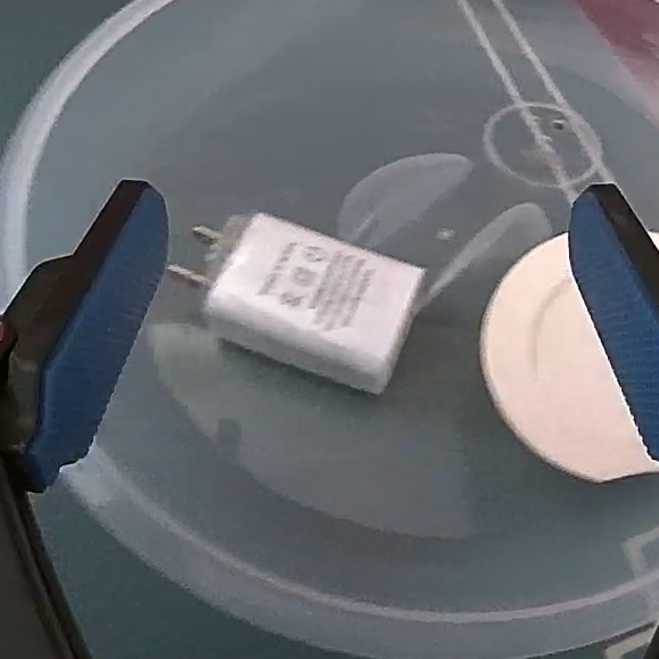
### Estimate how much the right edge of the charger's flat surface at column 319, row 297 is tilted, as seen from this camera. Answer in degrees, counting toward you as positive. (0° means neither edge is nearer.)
-1

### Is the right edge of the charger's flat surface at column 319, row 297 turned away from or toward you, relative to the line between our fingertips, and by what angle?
away from me by 3 degrees

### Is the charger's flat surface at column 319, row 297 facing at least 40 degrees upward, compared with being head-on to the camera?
no

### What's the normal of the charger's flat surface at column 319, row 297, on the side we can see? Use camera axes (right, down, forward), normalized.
x=0.02, y=-0.44, z=-0.90

